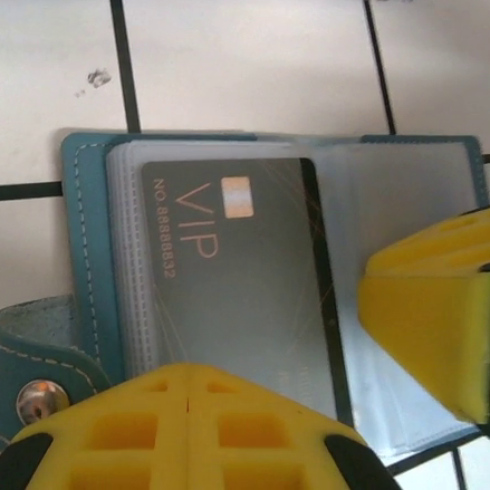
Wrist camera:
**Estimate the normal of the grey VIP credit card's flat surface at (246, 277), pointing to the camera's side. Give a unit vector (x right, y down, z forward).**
[0.49, -0.08, -0.87]

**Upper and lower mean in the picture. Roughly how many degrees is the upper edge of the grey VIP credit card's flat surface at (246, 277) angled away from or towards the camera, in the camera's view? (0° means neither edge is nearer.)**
1 deg away.

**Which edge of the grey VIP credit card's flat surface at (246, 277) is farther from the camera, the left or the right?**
Right.

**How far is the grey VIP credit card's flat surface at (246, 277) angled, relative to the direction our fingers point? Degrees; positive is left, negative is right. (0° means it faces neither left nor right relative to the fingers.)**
-25

